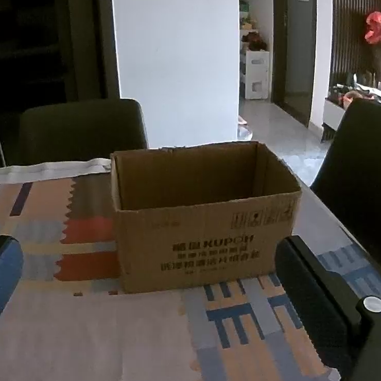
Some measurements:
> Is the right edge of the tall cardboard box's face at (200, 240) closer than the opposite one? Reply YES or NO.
NO
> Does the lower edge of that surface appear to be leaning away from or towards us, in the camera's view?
Away
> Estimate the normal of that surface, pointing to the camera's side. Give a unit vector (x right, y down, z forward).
x=0.18, y=0.57, z=-0.80
